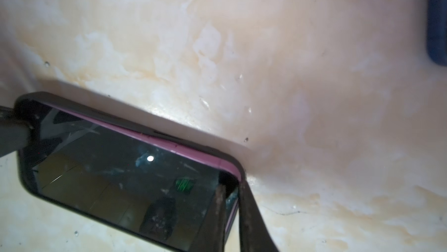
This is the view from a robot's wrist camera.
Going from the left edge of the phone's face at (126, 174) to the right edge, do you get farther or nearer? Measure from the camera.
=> Nearer.
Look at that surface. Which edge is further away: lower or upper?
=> Lower.
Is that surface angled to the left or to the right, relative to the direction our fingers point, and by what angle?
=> Left by 8 degrees.
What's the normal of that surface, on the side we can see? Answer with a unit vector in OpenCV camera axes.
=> [-0.17, 0.39, -0.91]
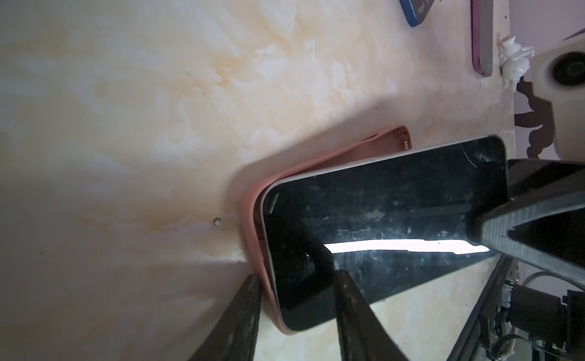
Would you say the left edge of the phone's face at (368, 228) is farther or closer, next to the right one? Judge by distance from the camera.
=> Closer.
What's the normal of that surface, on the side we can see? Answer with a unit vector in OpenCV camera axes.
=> [0.26, 0.11, -0.96]
